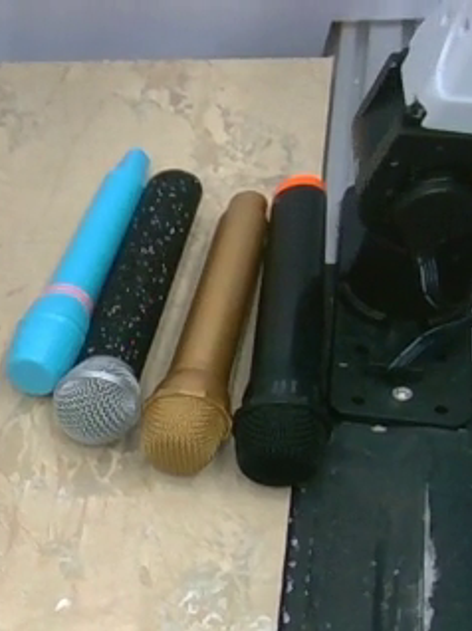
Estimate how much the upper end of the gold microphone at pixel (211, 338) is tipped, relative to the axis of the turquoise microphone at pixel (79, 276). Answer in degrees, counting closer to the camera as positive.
-1

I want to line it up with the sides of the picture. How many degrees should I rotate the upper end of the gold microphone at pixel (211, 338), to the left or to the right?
Turn it 15° left

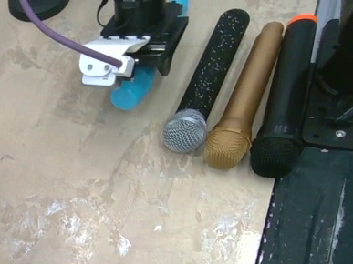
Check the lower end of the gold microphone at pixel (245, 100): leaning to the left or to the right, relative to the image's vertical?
Left

